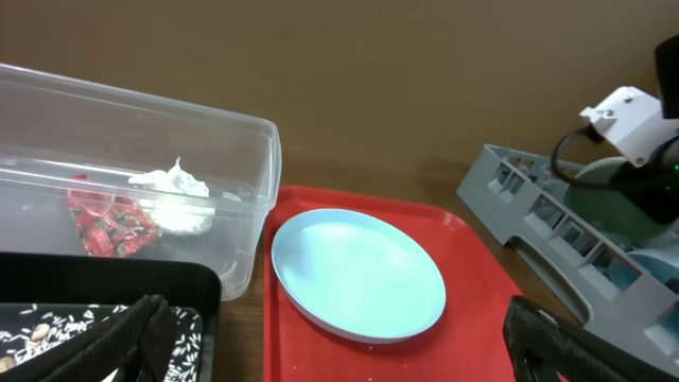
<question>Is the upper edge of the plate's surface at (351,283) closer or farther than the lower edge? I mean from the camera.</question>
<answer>farther</answer>
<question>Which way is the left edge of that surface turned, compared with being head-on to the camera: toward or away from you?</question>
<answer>toward</answer>
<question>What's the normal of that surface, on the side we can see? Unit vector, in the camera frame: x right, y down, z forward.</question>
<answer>(0.27, -0.84, -0.48)</answer>
